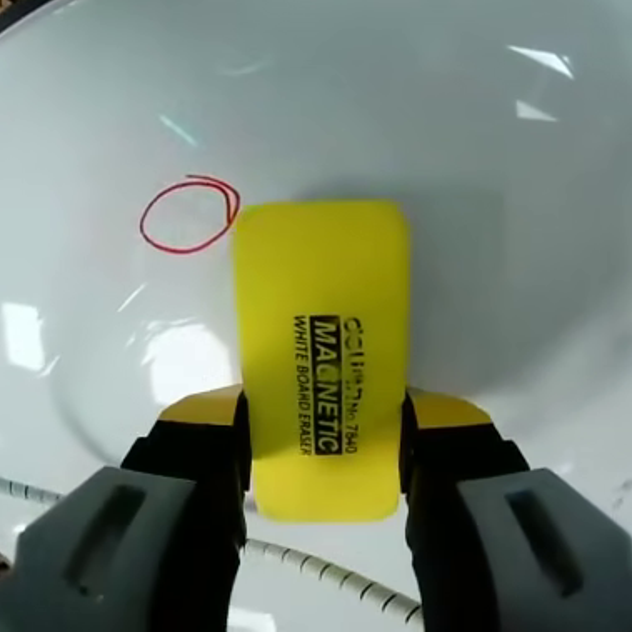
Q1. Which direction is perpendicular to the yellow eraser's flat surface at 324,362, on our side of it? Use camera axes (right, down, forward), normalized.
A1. x=-0.04, y=0.19, z=-0.98

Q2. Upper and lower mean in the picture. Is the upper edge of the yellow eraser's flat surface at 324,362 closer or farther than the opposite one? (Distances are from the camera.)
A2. Closer

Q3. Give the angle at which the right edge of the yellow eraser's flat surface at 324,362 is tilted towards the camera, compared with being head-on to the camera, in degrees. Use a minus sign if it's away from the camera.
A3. 1

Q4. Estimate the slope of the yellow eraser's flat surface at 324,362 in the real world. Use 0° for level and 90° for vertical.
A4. 5°

